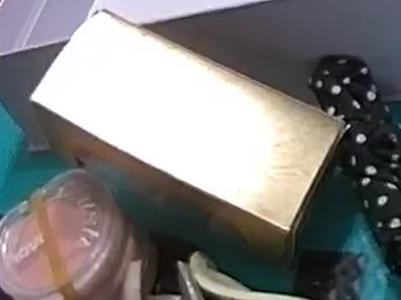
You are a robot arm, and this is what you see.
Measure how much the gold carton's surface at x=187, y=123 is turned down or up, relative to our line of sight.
26° up.
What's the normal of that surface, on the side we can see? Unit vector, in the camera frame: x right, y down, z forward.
(-0.09, -0.40, -0.91)
